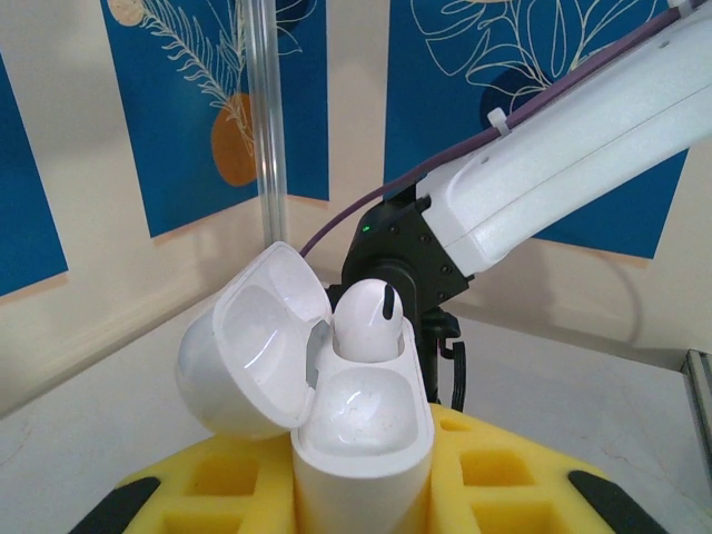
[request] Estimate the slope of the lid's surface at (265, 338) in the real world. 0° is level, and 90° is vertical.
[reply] 52°
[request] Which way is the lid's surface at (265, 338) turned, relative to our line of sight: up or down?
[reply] up
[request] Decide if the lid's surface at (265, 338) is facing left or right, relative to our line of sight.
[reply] right
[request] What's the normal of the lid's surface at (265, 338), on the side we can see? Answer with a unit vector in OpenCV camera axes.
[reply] x=0.79, y=-0.58, z=-0.21
